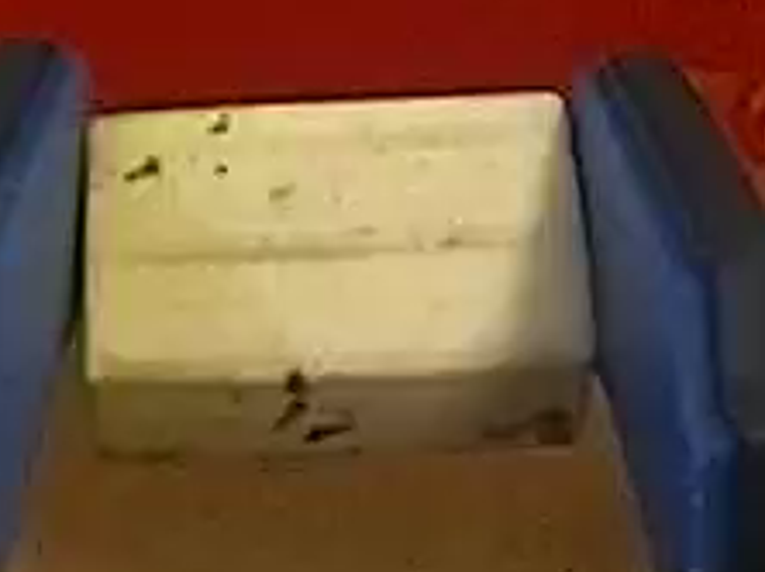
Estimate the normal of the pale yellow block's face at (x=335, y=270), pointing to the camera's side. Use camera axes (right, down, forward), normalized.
x=0.01, y=-0.50, z=-0.86
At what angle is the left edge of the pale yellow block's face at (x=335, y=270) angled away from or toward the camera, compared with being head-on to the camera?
Away by 1°
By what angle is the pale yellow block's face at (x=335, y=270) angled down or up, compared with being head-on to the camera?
Up by 31°
